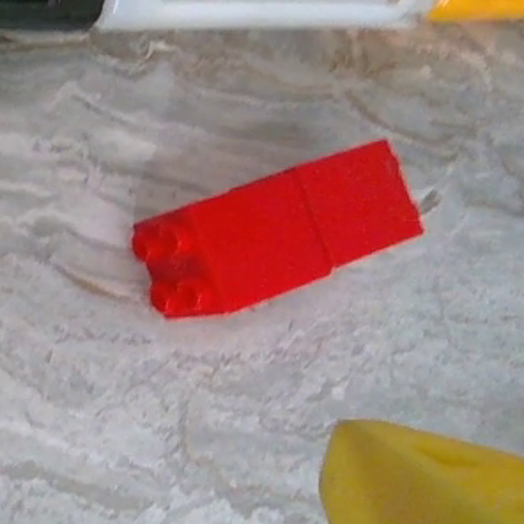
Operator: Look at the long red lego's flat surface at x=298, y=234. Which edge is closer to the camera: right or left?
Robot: left
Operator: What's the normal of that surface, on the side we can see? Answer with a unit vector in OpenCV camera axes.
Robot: (0.62, -0.12, -0.77)
